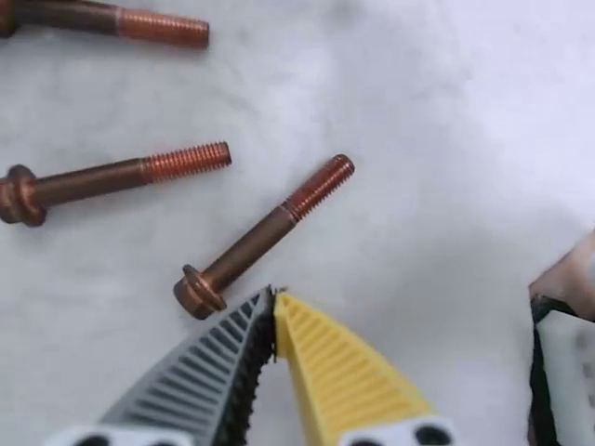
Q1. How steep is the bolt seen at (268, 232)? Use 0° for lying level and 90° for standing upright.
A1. 3 degrees

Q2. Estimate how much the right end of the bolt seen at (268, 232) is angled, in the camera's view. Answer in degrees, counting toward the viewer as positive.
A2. -3

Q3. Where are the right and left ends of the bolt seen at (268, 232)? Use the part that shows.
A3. (349, 158) and (184, 308)

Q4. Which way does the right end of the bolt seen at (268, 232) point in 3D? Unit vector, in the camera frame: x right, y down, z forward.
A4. (0.73, -0.67, 0.12)

